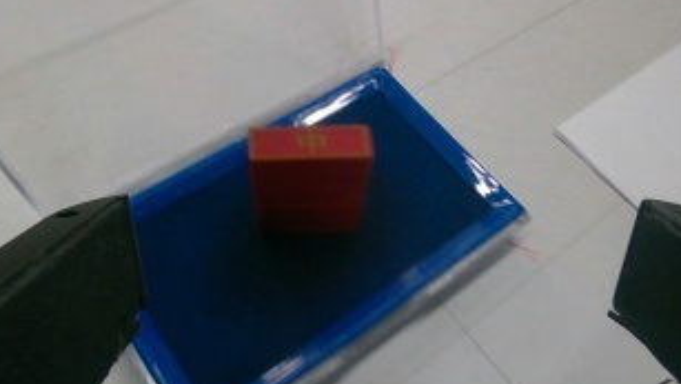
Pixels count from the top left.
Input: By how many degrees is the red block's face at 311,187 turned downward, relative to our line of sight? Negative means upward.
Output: 53
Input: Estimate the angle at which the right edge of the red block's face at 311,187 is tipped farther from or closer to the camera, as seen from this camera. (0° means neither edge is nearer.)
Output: 2° farther from the camera
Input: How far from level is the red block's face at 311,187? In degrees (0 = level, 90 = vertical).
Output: 86°
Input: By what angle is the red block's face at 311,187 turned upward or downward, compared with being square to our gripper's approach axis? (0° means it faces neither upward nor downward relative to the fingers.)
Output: 44° downward
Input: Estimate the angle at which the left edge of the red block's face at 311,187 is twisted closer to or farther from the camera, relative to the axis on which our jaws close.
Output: 4° closer to the camera
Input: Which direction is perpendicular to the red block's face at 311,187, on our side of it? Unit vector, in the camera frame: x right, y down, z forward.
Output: x=0.05, y=0.80, z=-0.59
